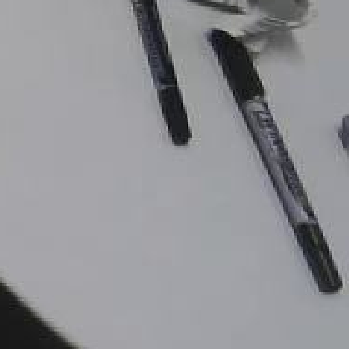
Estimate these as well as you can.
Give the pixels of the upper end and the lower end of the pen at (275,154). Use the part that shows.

(220,27) and (332,291)

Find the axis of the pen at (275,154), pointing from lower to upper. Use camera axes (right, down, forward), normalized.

(-0.24, -0.85, 0.46)

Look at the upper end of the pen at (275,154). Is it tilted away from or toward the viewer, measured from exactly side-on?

Away

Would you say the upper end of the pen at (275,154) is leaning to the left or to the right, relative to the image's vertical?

Left

